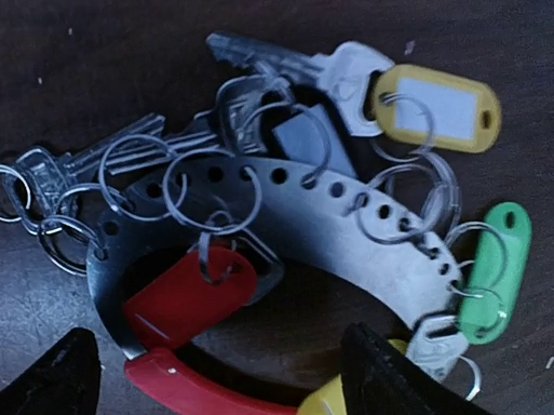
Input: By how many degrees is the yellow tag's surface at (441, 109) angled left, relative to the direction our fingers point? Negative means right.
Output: 0
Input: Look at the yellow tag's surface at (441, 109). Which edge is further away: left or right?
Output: right
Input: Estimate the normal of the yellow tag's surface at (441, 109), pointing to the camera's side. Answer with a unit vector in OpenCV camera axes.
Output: x=0.16, y=0.24, z=-0.96
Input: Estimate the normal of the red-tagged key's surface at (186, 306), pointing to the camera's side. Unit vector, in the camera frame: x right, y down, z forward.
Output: x=0.12, y=0.26, z=-0.96
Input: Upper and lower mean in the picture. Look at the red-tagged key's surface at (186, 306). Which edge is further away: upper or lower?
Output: lower
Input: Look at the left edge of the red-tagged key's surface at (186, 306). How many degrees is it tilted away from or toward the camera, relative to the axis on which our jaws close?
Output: away by 2 degrees
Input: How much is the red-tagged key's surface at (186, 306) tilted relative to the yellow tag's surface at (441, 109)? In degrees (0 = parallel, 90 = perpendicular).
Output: 3 degrees
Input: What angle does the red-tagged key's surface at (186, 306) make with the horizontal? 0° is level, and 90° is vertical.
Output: 2 degrees
